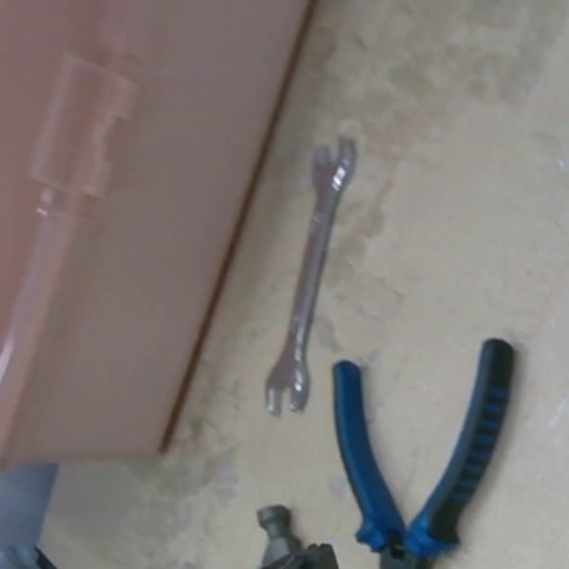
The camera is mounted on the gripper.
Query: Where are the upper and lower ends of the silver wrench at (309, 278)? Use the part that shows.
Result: (338, 135) and (282, 416)
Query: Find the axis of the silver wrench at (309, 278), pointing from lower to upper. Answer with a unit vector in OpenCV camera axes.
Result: x=0.21, y=-0.97, z=0.12
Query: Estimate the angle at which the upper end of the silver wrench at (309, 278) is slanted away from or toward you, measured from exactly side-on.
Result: away from me by 8 degrees
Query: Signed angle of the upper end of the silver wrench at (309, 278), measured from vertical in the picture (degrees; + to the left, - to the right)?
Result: -11
